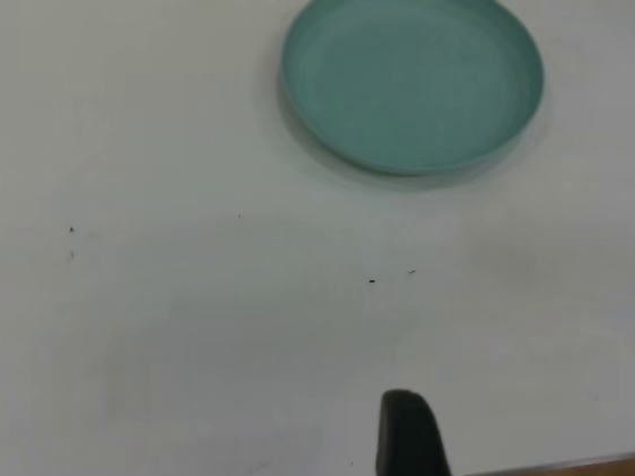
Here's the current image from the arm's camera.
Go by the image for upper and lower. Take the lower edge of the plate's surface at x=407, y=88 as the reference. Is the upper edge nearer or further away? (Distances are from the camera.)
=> further away
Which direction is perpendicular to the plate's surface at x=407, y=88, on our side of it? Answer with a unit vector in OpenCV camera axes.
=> x=0.04, y=-0.47, z=-0.88
